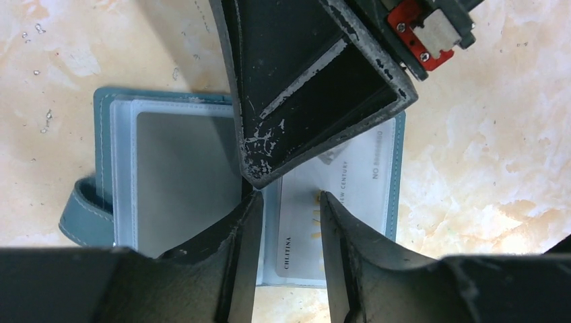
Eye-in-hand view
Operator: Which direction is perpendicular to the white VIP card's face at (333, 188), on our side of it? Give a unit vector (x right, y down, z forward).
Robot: [0.22, 0.25, -0.94]
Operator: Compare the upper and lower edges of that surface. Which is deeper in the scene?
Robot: The lower edge.
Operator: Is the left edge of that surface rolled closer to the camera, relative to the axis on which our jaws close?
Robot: Yes.
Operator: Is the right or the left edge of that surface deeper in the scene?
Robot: The right edge.
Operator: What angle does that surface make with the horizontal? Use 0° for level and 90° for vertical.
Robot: 7 degrees.
